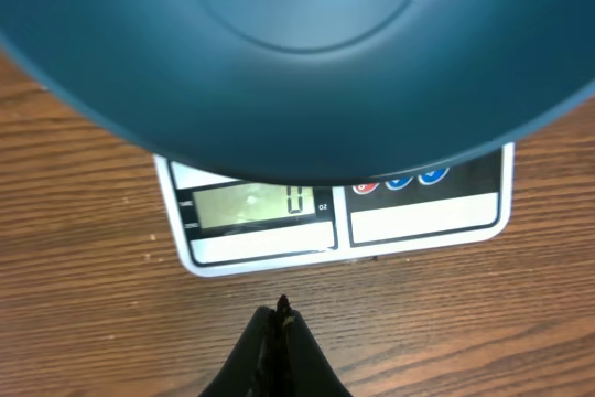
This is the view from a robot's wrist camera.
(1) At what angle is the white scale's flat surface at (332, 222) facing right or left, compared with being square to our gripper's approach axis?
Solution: 0 deg
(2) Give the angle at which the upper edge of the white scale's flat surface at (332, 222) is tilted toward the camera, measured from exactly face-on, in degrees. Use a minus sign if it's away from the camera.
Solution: 22
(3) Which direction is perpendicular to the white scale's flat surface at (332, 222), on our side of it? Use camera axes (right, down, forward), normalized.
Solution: x=0.03, y=0.31, z=-0.95
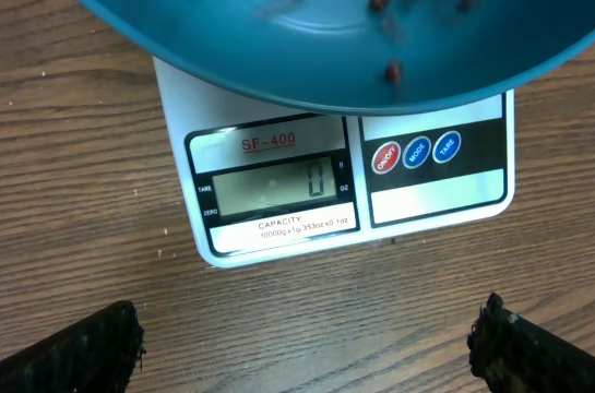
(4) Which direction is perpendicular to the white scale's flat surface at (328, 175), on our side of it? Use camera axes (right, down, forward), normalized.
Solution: x=0.07, y=0.23, z=-0.97
